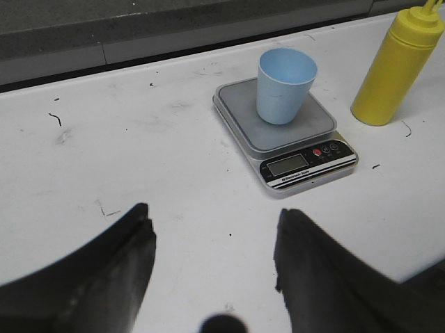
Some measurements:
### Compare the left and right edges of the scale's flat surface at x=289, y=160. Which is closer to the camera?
Left.

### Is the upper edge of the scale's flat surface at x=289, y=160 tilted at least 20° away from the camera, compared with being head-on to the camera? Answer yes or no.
Yes.

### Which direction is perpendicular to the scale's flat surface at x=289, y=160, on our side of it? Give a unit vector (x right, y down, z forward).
x=0.12, y=-0.54, z=-0.84

